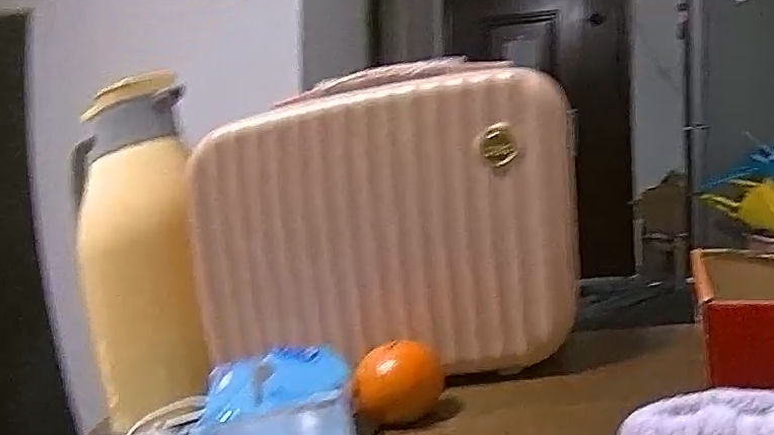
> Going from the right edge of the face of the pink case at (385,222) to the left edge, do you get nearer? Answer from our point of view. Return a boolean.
False
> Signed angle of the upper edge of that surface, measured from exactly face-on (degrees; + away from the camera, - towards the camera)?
-6
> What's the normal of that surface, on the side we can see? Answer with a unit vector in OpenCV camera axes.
[-0.23, 0.09, -0.97]
